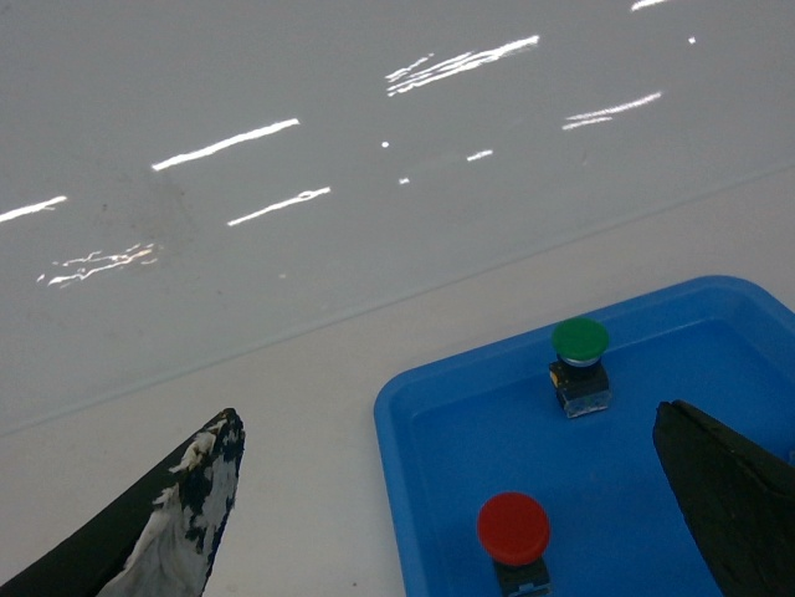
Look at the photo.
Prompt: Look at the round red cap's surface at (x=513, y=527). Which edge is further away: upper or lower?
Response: the upper edge

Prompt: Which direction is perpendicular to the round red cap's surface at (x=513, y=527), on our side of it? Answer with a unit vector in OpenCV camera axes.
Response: (-0.19, -0.71, -0.67)

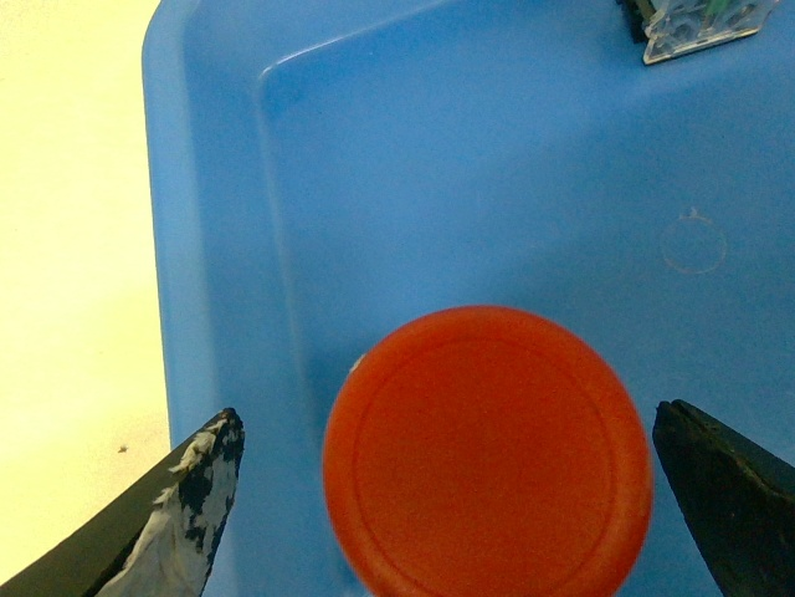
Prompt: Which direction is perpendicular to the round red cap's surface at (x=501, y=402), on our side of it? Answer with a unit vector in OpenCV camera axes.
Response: (-0.14, -0.21, -0.97)

